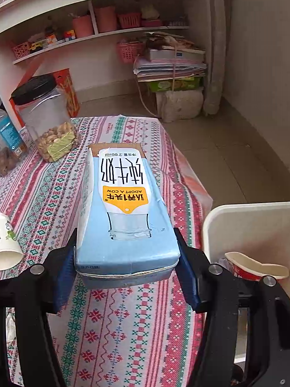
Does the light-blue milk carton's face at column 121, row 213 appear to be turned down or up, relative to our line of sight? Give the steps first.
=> Normal (right, down, forward): (0.13, -0.71, -0.69)
Result: Up
